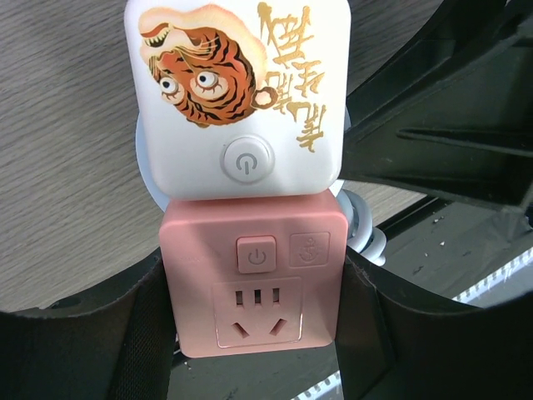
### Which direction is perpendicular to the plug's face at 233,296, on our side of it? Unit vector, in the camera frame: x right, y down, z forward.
x=0.07, y=0.39, z=-0.92

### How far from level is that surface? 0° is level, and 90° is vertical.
13 deg

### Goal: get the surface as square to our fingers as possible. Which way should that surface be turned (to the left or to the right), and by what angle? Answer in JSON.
{"turn": "left", "degrees": 4}

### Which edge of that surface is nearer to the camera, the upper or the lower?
upper

